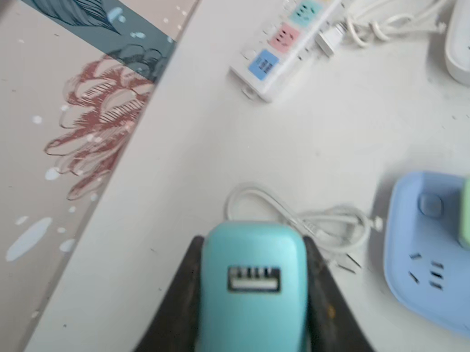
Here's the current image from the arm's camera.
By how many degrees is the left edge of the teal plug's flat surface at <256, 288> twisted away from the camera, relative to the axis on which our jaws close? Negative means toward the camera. 0
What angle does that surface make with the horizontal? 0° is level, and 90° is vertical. 33°.
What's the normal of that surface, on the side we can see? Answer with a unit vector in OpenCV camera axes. [-0.05, -0.01, -1.00]
